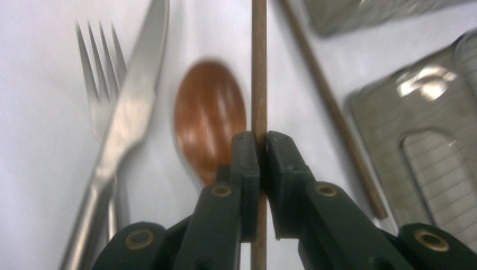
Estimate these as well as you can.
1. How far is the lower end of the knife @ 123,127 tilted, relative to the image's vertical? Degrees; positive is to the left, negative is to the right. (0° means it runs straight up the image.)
20
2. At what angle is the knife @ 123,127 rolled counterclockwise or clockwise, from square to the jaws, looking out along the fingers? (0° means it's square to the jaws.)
clockwise by 19°
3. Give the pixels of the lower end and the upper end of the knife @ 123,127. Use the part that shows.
70,269 and 170,1
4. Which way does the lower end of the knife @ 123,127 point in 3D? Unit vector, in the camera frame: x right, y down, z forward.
x=-0.30, y=0.95, z=-0.11
